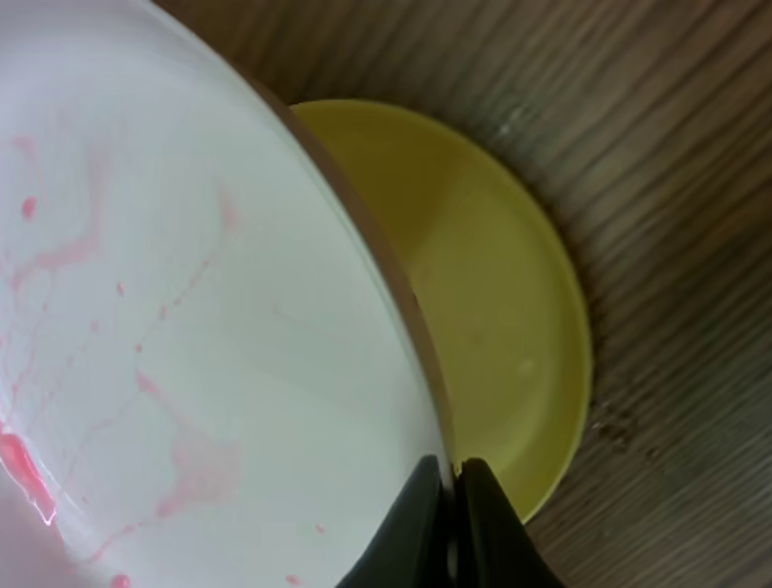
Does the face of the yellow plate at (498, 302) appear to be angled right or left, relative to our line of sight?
Left
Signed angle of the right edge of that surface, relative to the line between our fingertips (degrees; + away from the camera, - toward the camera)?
-16
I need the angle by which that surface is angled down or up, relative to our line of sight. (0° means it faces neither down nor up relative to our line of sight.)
13 deg down
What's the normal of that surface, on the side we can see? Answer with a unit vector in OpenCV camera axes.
[-0.39, 0.21, -0.90]
